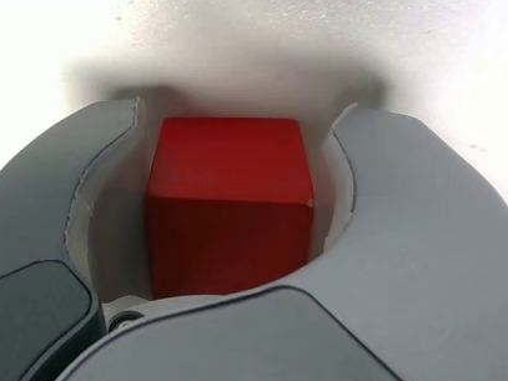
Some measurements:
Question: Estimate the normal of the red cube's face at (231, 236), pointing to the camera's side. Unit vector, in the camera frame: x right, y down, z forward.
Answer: (0.05, 0.53, -0.85)

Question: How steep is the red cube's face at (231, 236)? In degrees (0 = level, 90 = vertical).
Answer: 6 degrees

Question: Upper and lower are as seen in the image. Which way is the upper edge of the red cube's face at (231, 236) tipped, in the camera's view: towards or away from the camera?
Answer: towards the camera

